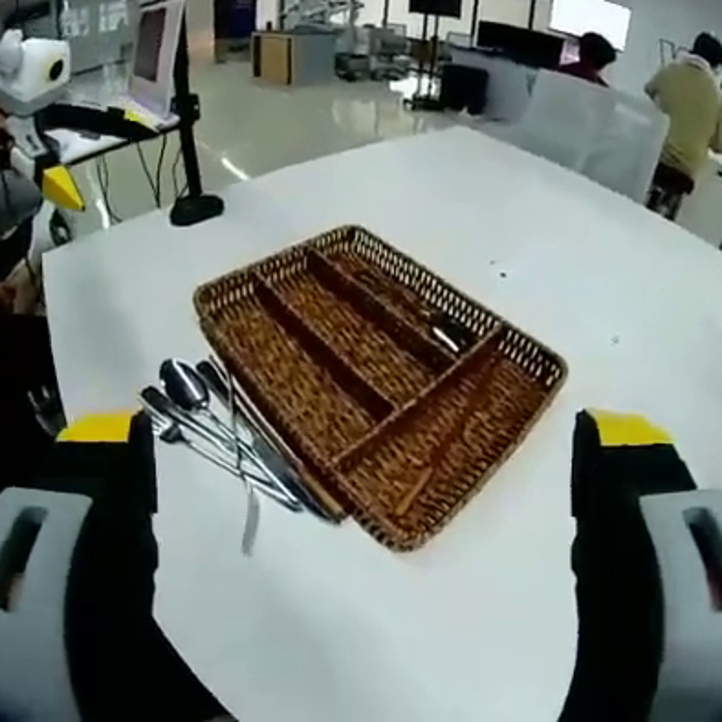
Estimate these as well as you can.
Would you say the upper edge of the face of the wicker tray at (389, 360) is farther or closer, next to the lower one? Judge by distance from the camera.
Farther.
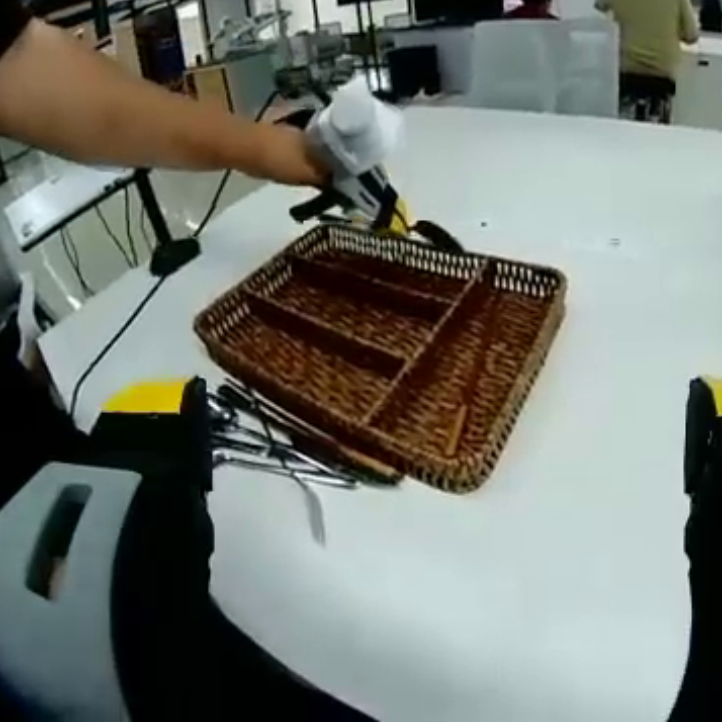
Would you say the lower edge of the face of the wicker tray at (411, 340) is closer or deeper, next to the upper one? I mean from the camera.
Closer.
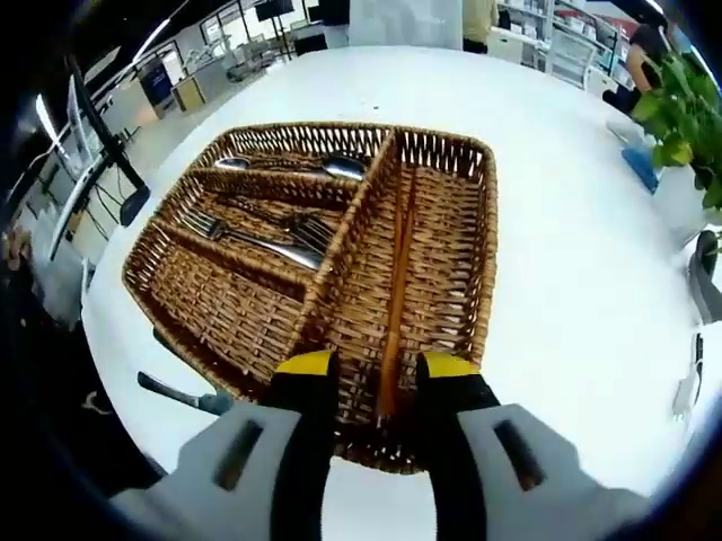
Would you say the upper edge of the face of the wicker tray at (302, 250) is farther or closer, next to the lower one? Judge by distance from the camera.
Farther.
